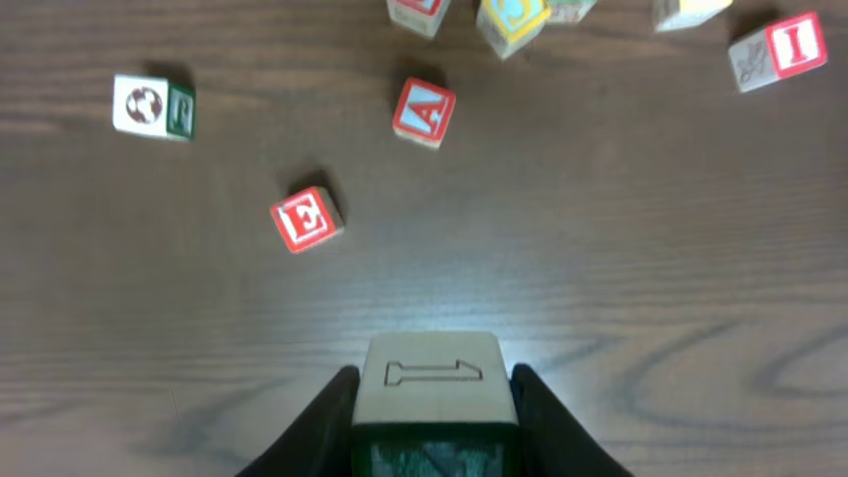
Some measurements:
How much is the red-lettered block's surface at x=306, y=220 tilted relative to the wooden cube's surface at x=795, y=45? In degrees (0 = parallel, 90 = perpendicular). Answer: 2 degrees
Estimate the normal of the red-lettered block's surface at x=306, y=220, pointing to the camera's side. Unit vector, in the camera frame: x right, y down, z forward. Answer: [0.01, 0.08, -1.00]
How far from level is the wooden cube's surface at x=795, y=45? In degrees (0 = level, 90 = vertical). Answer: 1 degree
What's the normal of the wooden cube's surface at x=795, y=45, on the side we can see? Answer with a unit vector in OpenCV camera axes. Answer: [-0.02, 0.11, -0.99]
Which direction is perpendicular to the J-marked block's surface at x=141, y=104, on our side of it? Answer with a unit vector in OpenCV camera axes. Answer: [-0.02, 0.09, -1.00]
